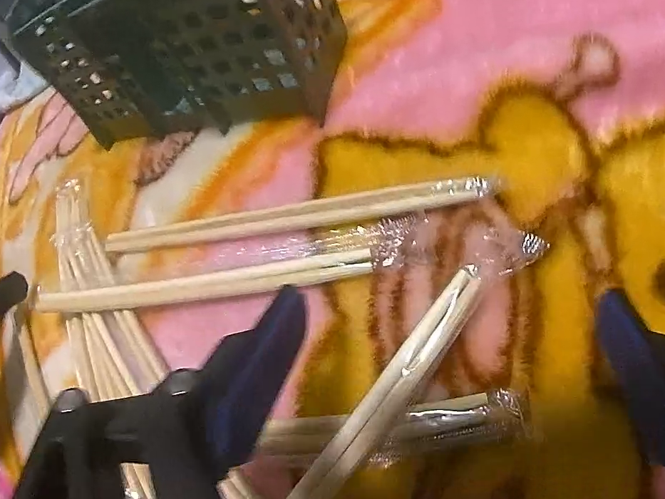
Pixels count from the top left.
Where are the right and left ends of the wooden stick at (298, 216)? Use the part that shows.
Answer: (495, 184) and (105, 245)
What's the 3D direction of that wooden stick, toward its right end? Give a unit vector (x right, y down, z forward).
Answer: (0.92, -0.13, -0.36)
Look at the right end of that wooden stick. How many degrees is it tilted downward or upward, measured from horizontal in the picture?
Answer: 9° upward
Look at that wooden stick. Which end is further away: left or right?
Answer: The left end
